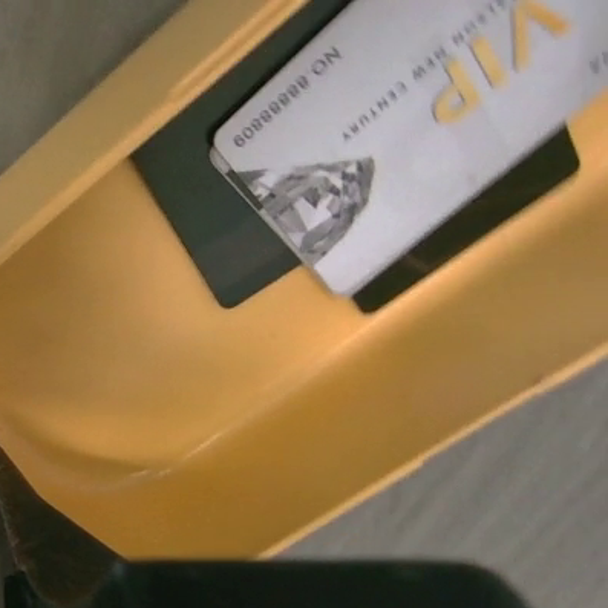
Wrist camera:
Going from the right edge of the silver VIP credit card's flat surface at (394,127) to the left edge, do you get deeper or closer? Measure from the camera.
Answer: Closer
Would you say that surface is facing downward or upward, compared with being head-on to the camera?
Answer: Downward
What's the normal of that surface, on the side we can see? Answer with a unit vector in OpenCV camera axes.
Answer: [0.47, 0.41, -0.79]
